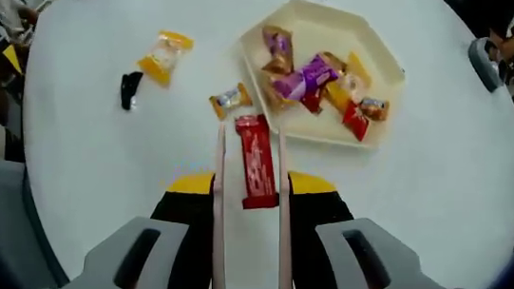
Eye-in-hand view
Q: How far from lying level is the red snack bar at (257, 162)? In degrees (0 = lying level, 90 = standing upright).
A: 0 degrees
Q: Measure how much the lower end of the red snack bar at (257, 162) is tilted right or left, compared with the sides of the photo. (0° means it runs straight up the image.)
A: 7 degrees right
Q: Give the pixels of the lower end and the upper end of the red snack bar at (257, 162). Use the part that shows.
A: (263, 208) and (252, 115)
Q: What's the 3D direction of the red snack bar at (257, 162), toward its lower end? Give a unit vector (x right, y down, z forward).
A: [0.11, 0.97, -0.20]
